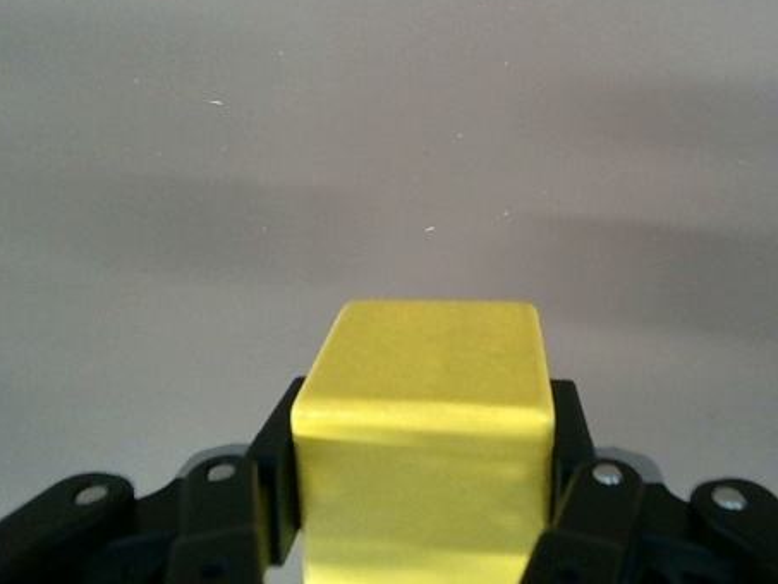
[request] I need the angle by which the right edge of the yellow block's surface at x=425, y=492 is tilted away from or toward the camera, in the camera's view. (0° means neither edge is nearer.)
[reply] 8 degrees toward.
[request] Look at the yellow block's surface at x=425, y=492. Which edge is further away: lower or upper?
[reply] Lower.
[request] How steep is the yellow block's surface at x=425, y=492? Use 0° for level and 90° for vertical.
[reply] 3 degrees.
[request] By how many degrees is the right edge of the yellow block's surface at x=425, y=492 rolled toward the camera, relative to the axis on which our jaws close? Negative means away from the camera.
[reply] 2
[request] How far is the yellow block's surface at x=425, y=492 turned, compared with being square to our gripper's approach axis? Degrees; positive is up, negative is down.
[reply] -10
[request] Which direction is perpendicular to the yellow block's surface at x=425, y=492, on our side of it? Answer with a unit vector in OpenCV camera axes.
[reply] x=-0.16, y=0.44, z=-0.88
